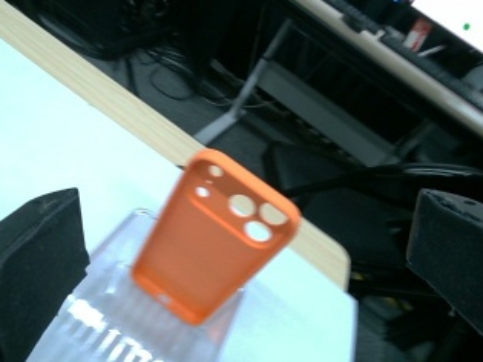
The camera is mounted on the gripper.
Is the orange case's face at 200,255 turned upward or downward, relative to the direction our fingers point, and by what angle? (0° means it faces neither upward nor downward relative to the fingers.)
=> 12° down
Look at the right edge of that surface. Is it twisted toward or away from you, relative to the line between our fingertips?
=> toward
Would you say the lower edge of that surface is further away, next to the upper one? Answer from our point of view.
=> yep
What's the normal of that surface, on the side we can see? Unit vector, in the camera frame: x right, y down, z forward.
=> (-0.31, 0.46, -0.83)
